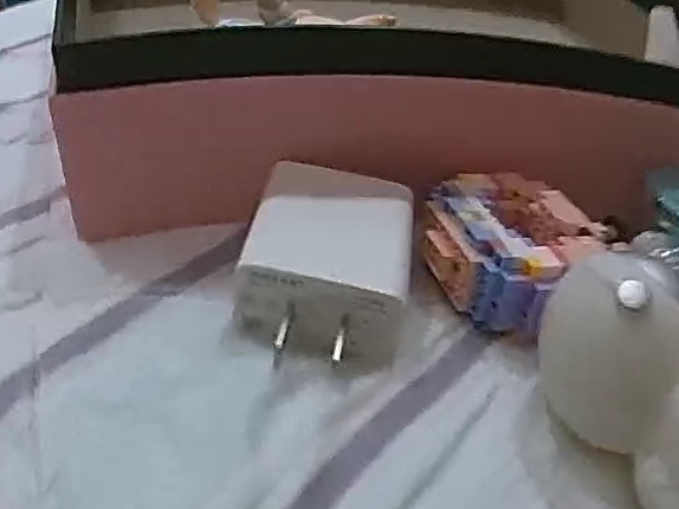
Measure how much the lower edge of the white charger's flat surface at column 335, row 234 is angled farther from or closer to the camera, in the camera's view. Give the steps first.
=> Normal (right, down, forward): x=0.13, y=-0.79, z=-0.59
Result: 55° closer to the camera
